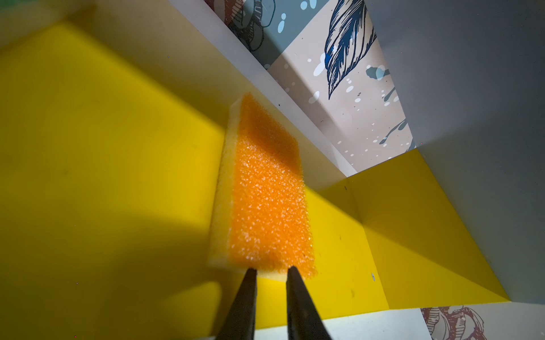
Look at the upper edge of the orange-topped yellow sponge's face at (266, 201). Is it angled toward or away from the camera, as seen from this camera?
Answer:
away from the camera
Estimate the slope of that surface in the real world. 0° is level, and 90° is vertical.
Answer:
3°
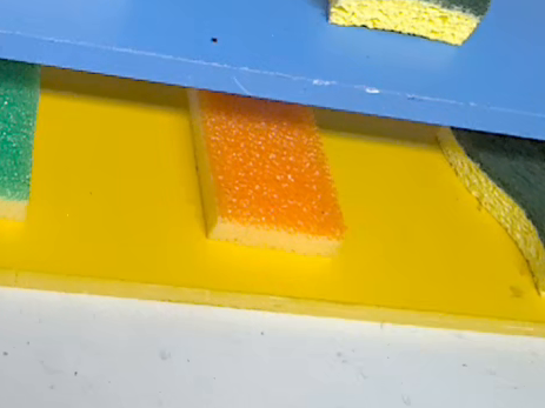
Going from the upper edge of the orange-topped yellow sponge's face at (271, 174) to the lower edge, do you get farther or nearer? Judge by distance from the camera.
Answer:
nearer
